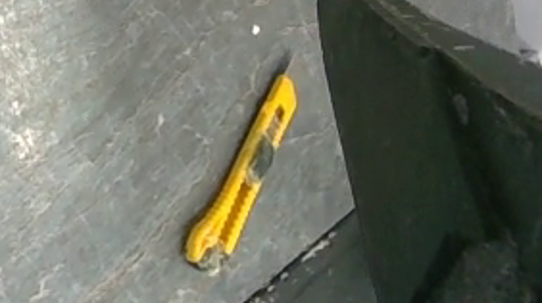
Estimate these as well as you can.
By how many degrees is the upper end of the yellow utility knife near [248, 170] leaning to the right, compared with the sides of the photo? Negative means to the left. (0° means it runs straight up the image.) 26
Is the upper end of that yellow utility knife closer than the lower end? No.
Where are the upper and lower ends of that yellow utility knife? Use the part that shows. [293, 76] and [201, 268]
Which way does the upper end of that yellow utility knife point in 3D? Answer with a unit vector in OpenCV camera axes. (0.40, -0.81, 0.43)
